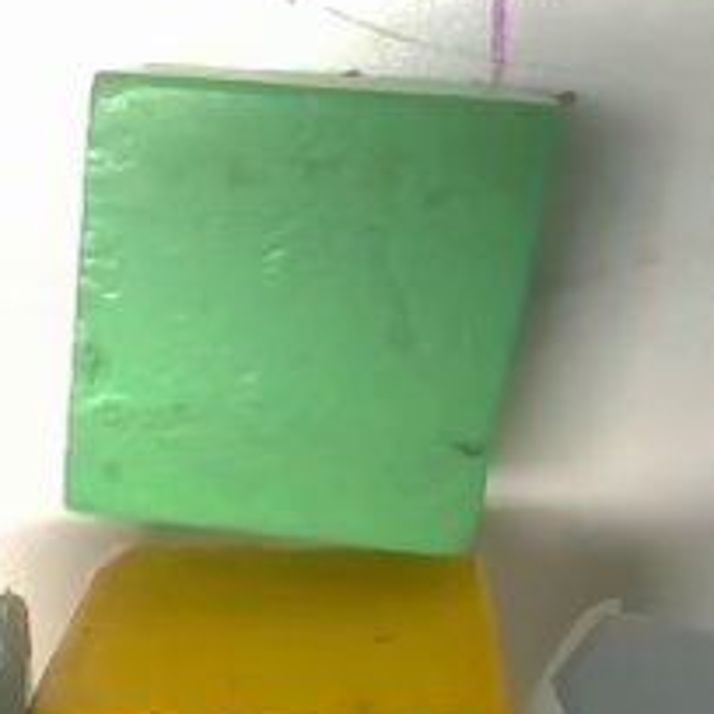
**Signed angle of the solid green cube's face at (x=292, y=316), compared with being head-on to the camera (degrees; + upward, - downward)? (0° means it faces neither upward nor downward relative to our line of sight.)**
-6

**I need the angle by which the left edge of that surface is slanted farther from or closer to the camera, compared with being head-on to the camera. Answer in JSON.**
{"direction": "farther", "degrees": 3}

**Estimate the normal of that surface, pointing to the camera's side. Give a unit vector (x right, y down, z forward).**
(-0.01, 0.13, -0.99)

